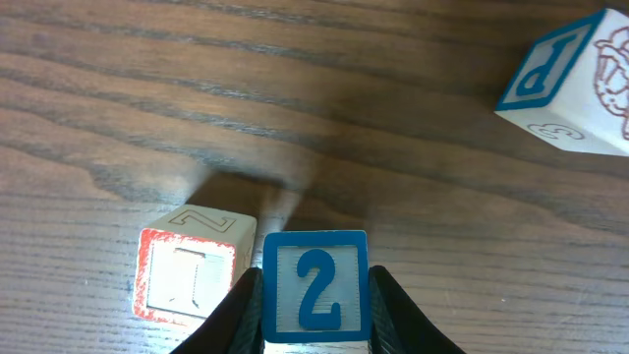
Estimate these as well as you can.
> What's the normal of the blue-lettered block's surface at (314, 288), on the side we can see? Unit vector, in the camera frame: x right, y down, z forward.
(0.01, -0.27, -0.96)
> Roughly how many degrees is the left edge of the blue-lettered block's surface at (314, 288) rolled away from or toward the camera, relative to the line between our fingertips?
0 deg.
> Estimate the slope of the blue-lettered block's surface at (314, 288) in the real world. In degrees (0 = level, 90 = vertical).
24 deg.
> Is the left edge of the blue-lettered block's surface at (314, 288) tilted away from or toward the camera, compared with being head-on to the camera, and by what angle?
0 deg.
